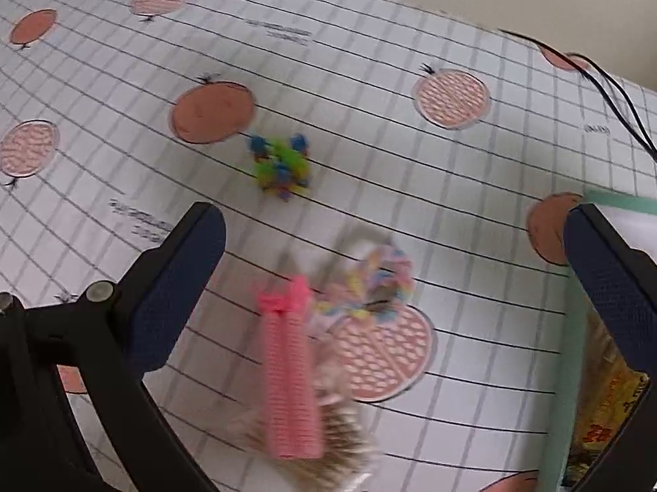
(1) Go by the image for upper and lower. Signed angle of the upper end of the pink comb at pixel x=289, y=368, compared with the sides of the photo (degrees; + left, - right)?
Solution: 6
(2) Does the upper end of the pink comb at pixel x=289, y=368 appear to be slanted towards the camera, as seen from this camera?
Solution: No.
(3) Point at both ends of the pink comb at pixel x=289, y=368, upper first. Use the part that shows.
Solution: x=282, y=275 and x=301, y=459
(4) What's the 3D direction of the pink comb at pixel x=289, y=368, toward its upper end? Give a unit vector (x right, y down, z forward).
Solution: (-0.10, -0.77, 0.63)
